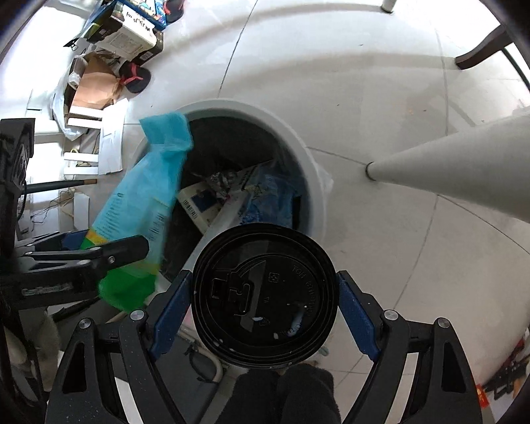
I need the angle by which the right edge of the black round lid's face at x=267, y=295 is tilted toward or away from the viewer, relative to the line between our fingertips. 0 deg
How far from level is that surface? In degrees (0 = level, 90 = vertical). 27 deg
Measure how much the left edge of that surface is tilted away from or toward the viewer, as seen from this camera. toward by 2 deg
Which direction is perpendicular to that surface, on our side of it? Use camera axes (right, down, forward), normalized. [0.02, -0.29, -0.96]
